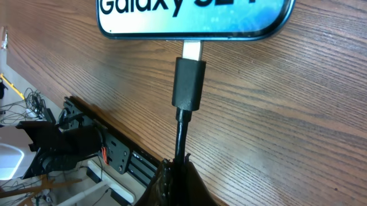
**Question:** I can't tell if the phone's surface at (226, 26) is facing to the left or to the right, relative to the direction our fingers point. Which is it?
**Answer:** To the left

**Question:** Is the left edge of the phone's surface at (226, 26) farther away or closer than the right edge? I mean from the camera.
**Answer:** Farther away

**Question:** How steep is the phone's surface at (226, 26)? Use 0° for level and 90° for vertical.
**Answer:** 10 deg

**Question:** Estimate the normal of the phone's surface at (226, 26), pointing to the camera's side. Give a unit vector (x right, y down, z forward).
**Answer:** (-0.50, 0.30, -0.81)

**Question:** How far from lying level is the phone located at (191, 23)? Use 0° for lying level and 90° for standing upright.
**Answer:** 1 deg

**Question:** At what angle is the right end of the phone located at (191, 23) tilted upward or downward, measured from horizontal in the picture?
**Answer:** 0 deg

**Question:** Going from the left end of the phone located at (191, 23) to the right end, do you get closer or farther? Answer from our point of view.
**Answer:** Closer

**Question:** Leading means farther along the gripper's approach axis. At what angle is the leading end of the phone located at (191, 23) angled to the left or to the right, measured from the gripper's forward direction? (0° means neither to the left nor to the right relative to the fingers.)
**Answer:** 61 deg to the left

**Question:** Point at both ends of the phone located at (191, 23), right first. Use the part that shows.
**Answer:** (290, 24) and (97, 23)

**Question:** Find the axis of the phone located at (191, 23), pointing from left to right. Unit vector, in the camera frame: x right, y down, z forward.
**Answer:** (0.88, 0.20, -0.44)

